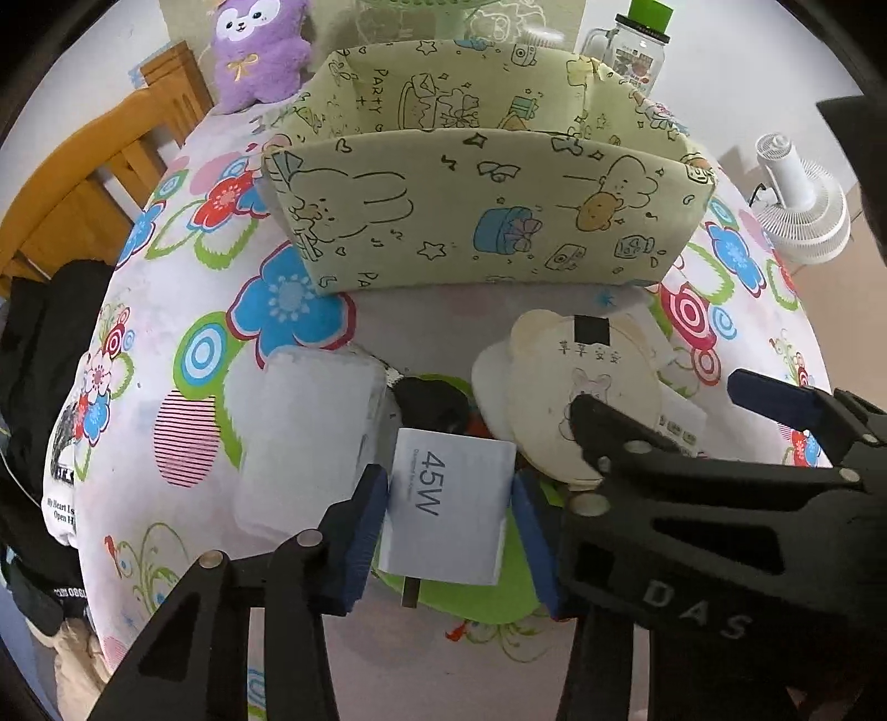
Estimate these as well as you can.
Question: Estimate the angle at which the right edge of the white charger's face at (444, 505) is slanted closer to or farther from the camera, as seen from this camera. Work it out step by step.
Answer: Normal (right, down, forward): (0.03, -0.33, -0.94)
Result: farther by 2°

